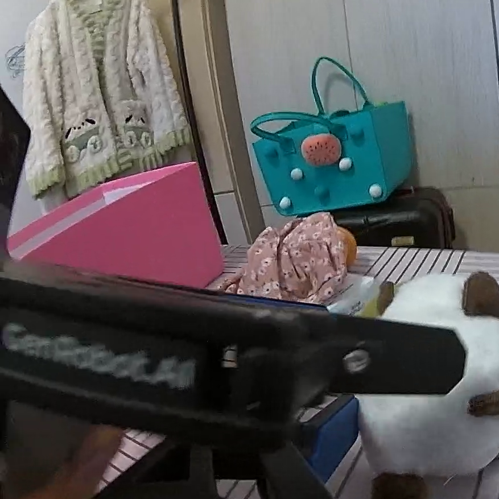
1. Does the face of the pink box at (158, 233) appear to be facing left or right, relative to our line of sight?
right
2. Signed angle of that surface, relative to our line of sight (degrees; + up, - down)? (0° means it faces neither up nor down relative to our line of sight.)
2
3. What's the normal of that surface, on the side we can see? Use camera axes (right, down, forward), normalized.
(0.74, 0.01, -0.67)
